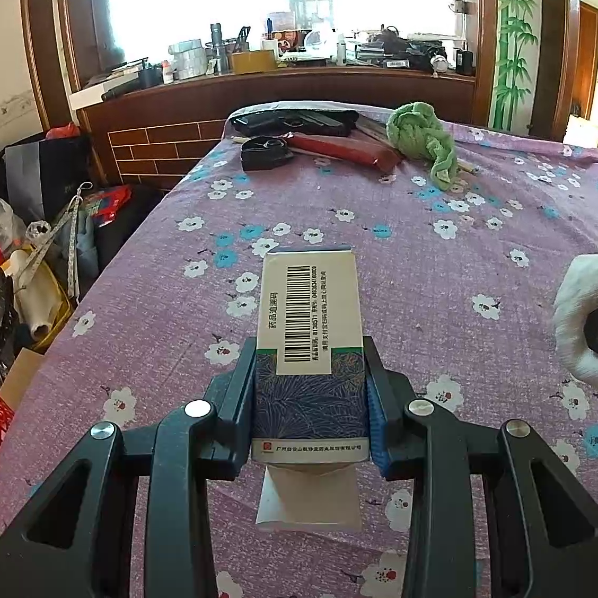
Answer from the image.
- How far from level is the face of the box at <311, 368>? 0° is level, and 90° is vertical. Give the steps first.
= Normal (right, down, forward): [-0.06, -0.49, -0.87]
Up: [-0.06, -0.69, -0.72]
Result: 14 degrees
